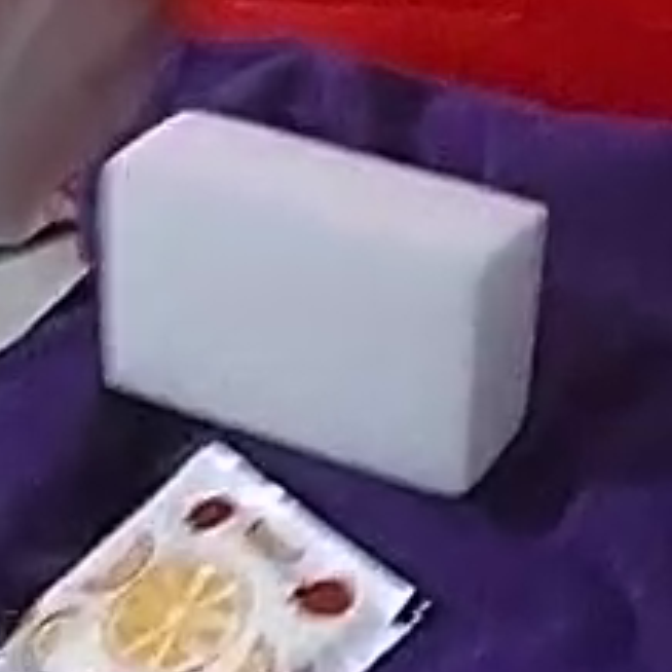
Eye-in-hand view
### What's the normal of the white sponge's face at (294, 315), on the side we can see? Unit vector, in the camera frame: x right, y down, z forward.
[-0.48, 0.33, -0.81]

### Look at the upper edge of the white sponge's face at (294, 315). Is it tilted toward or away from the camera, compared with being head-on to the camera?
toward the camera

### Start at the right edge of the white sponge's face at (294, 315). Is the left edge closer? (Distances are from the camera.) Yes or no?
no

